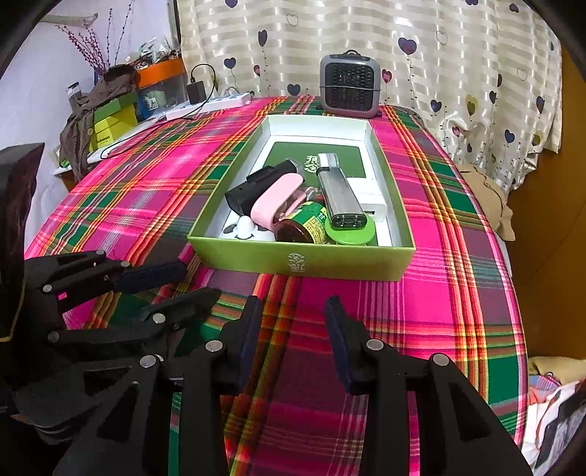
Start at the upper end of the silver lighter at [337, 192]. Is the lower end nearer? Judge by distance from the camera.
Yes.
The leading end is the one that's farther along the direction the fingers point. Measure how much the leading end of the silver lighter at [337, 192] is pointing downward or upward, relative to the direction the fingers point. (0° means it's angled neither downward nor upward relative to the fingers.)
25 degrees up.
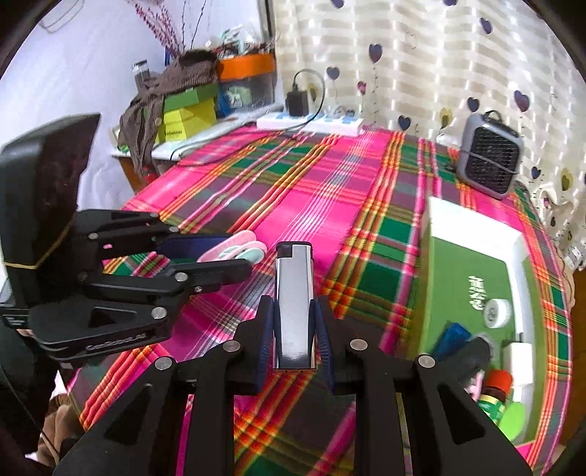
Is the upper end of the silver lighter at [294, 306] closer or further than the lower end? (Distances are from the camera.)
Further.
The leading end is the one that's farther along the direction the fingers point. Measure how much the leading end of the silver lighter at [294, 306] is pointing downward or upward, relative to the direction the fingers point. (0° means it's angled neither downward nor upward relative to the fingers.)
43 degrees up.
